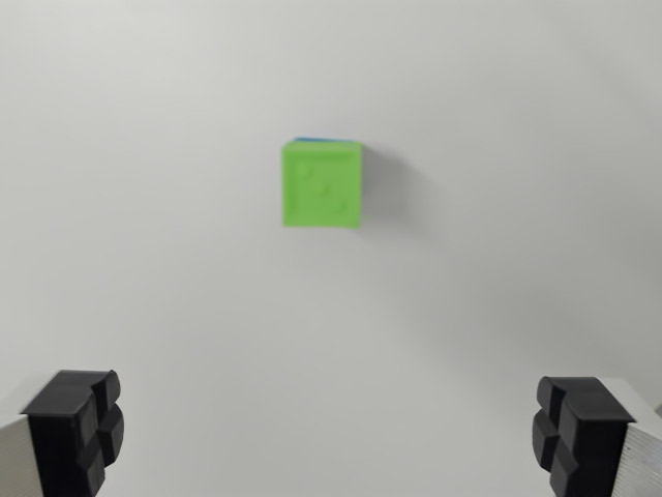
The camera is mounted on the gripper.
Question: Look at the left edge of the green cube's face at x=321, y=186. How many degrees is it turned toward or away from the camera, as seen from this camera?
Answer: 3° toward

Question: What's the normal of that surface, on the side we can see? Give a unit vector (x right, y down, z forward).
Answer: x=0.07, y=0.22, z=-0.97

